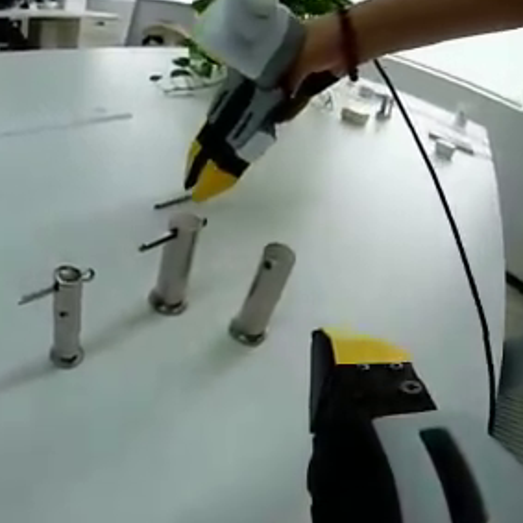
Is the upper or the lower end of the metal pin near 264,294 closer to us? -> The upper end.
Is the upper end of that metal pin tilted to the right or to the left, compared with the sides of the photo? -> To the right.
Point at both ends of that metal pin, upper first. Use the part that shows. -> 283,244 and 242,343
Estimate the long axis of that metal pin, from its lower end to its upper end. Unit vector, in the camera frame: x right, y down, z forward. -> (0.28, -0.78, -0.57)
